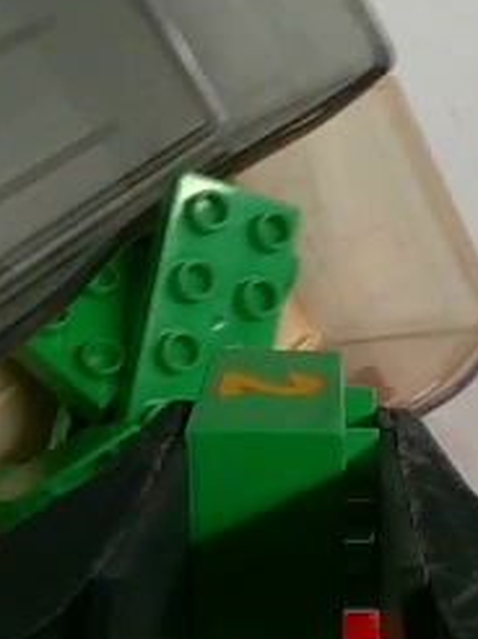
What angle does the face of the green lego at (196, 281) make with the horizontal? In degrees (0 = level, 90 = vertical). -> 14 degrees
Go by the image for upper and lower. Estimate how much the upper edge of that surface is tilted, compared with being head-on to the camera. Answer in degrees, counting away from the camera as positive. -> 3
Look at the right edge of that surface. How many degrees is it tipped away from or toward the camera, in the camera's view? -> Away by 27 degrees
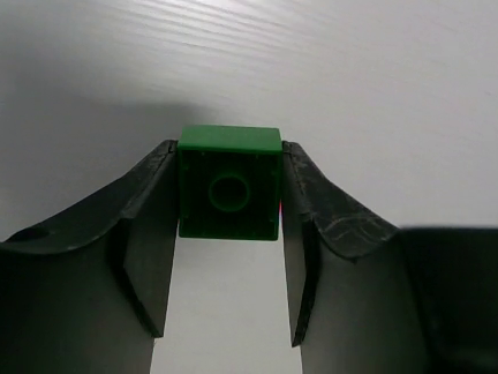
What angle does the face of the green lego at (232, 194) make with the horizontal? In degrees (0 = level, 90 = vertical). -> 21 degrees
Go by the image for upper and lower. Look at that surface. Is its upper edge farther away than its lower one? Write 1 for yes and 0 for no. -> 0
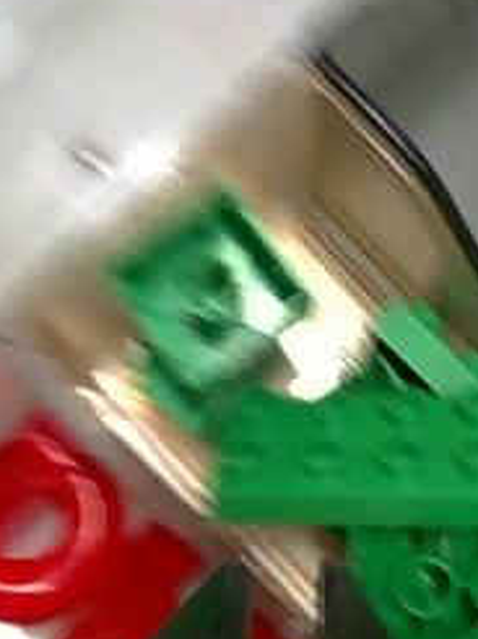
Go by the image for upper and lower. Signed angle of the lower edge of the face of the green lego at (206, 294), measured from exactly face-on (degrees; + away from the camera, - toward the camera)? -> -16
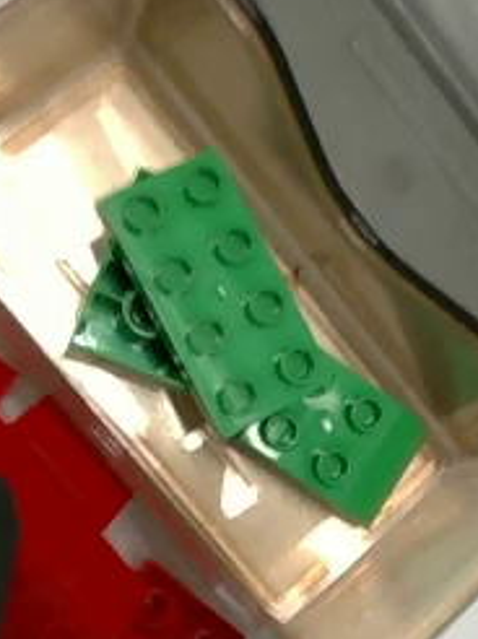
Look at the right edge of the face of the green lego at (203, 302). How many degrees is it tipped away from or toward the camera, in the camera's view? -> Away by 11 degrees
